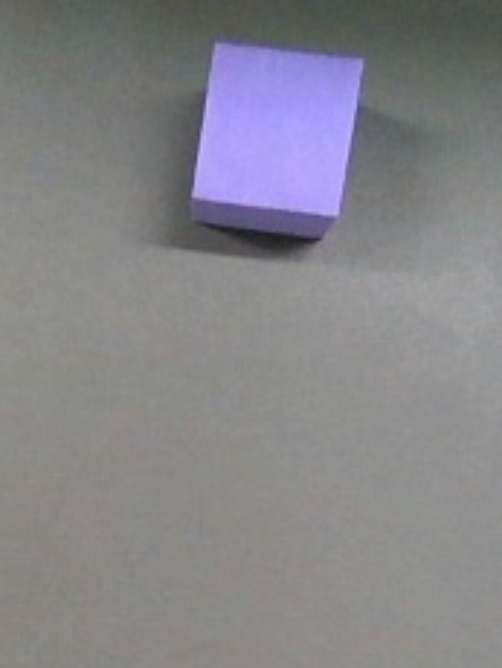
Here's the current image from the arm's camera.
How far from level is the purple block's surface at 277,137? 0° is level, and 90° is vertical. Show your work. Normal (right, down, forward): [0.10, -0.01, -0.99]
Up: [0.04, -0.08, -1.00]
Result: 5°
